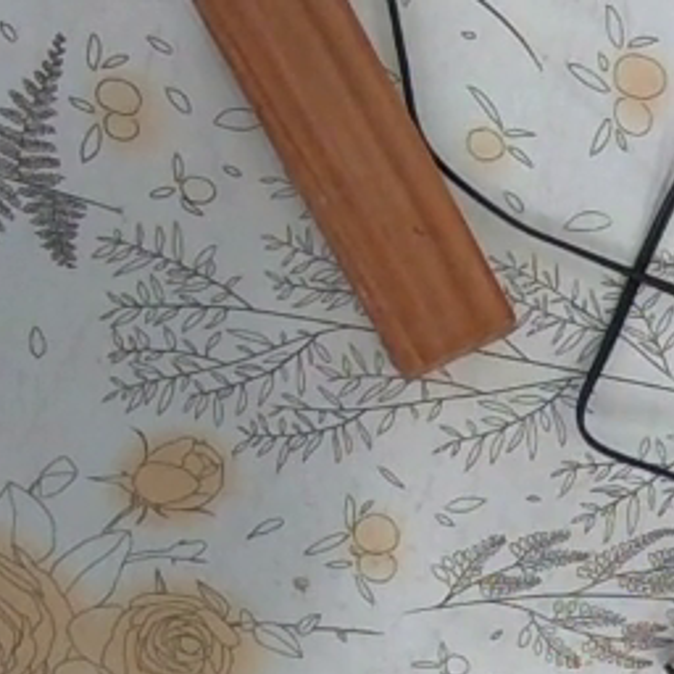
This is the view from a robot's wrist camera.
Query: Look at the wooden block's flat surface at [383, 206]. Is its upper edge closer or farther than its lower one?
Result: Farther.
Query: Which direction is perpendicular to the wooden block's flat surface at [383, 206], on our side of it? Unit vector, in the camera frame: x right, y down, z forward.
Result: (-0.13, -0.16, -0.98)
